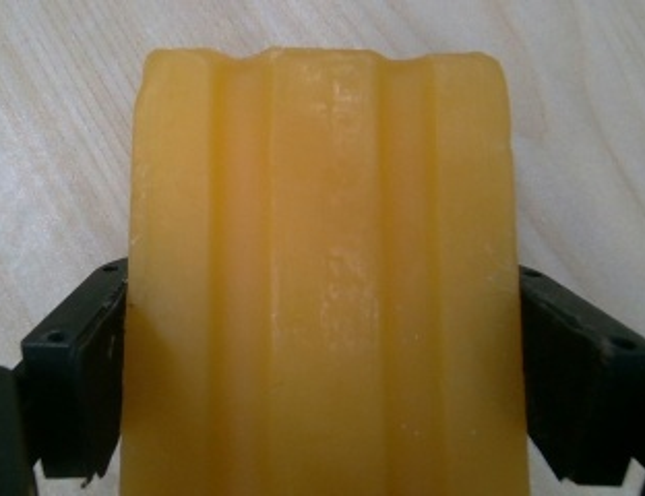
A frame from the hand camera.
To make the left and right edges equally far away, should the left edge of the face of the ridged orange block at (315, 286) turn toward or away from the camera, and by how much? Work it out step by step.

Normal (right, down, forward): x=0.12, y=-0.10, z=-0.99
Result: turn it away from the camera by 6°

